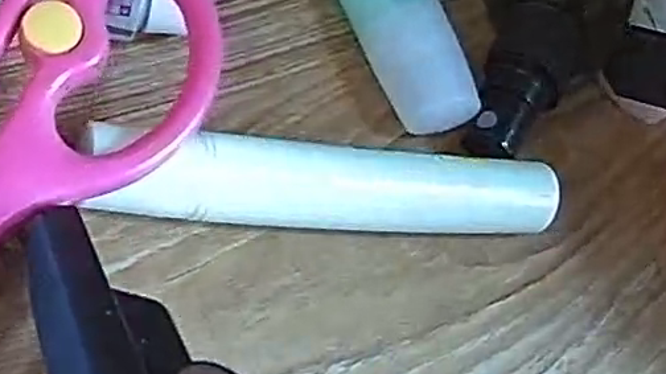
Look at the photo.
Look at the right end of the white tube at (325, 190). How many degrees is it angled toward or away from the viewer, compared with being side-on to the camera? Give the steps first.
Ends: right (558, 200); left (88, 172)
Axis, left to right (right, down, forward): (0.87, 0.07, 0.49)
Result: away by 32°
